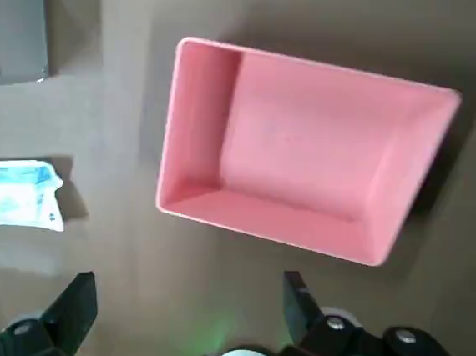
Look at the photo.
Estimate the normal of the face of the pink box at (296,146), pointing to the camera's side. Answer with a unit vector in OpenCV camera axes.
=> x=-0.10, y=0.37, z=-0.92
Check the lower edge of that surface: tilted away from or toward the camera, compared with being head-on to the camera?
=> away
